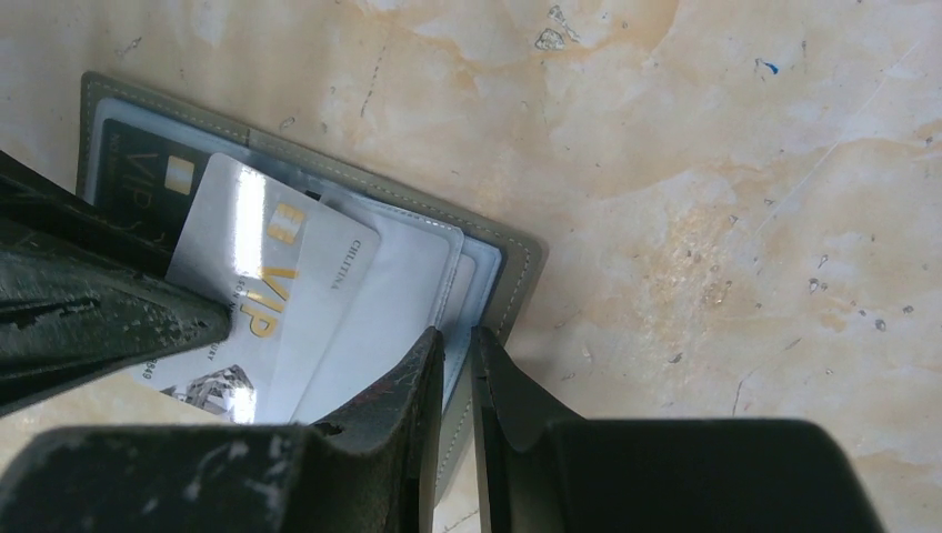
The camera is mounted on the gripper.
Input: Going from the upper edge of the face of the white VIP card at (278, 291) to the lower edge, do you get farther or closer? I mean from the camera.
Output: Farther
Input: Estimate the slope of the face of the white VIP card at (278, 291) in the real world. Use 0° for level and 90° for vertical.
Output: 13 deg
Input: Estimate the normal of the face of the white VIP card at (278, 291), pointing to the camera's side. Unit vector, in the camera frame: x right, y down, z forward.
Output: [0.00, 0.30, -0.95]
